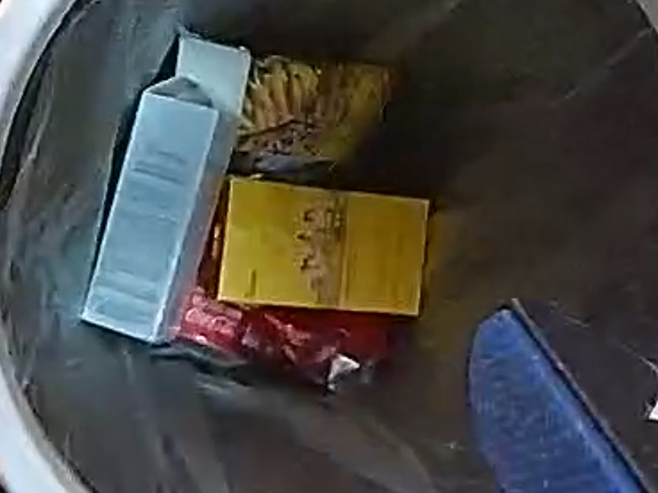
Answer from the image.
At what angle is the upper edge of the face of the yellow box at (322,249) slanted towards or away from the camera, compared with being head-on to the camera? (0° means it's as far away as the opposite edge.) Towards by 3 deg.
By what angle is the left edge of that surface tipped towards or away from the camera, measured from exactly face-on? Towards by 21 deg.
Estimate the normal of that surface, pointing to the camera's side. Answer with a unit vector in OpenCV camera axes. (0.37, 0.04, -0.93)
